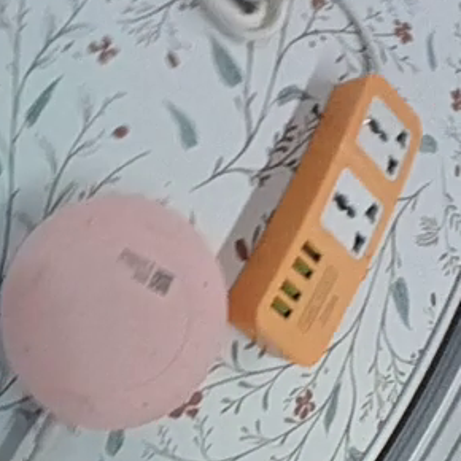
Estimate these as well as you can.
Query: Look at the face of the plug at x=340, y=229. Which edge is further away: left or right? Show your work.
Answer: Normal (right, down, forward): x=0.49, y=-0.03, z=-0.87
Result: the right edge
